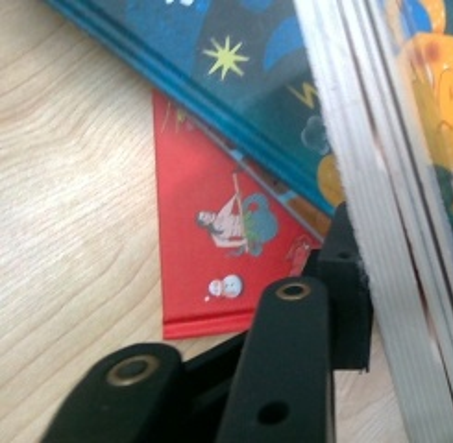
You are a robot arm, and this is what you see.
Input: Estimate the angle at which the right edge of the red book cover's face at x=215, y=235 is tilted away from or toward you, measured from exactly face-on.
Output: 3° toward.
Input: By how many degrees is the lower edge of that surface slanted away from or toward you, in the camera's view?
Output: 0°.
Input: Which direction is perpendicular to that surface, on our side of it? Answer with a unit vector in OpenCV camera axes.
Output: x=-0.04, y=-0.03, z=-1.00
